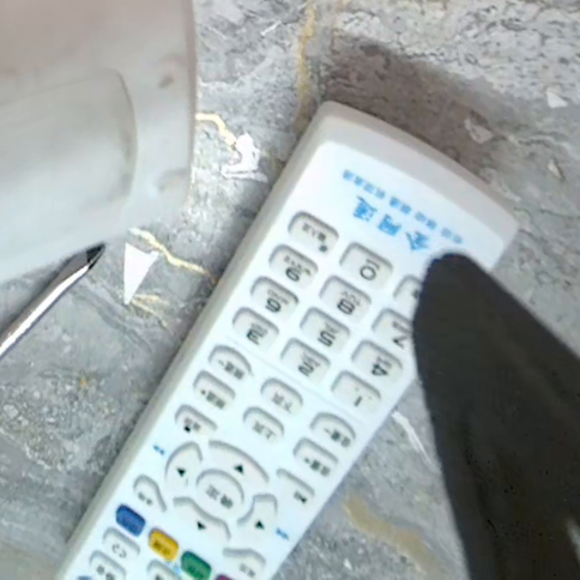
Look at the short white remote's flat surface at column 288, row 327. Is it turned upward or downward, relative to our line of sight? Down.
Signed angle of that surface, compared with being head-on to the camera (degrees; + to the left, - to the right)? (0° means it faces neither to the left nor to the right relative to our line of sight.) 6
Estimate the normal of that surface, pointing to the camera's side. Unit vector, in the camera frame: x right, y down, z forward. [-0.07, 0.59, -0.80]
